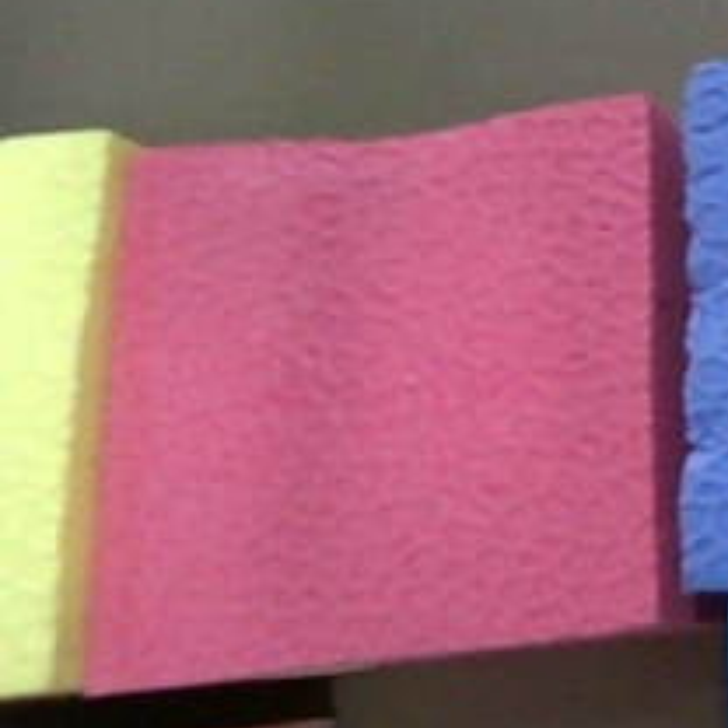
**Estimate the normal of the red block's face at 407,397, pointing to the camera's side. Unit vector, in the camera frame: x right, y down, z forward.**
[-0.52, -0.15, -0.84]

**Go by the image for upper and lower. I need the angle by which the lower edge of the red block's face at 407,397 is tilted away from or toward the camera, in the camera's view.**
8° toward the camera

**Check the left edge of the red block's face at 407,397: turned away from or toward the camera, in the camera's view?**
Away from the camera

